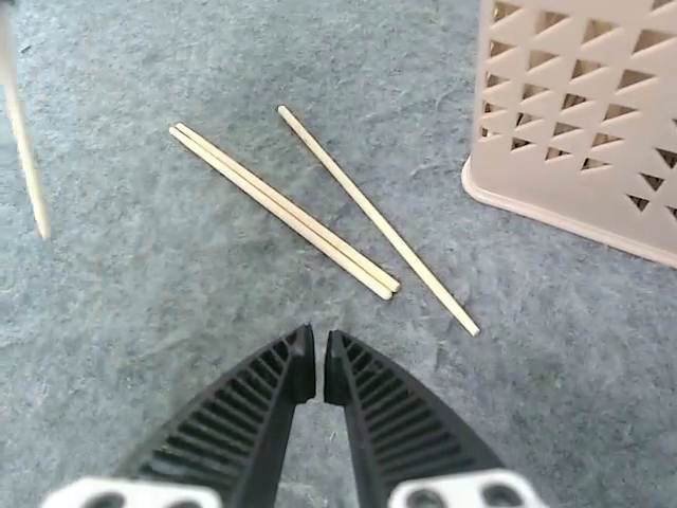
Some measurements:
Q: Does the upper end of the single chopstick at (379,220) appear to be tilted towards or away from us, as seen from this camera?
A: away
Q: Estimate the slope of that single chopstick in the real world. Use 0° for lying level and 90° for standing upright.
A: 1 deg
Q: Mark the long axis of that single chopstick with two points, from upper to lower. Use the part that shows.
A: (279,106) and (477,334)
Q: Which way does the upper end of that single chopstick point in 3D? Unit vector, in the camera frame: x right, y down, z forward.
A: [-0.53, -0.69, 0.48]
